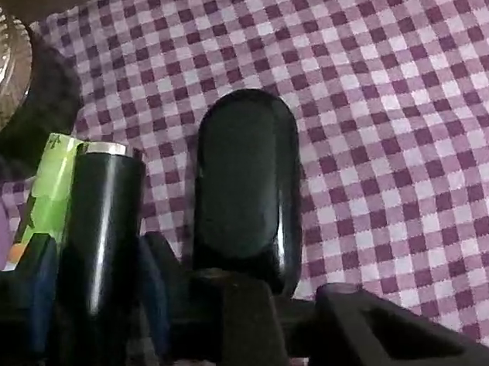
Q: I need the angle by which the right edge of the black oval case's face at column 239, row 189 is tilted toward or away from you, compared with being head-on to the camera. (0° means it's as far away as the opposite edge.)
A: 15° toward
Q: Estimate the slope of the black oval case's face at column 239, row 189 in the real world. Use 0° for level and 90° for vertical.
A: 8°
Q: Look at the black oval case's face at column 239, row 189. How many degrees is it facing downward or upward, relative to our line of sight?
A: 21° up
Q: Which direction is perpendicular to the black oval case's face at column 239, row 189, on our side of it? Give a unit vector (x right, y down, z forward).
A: (-0.23, -0.36, -0.90)
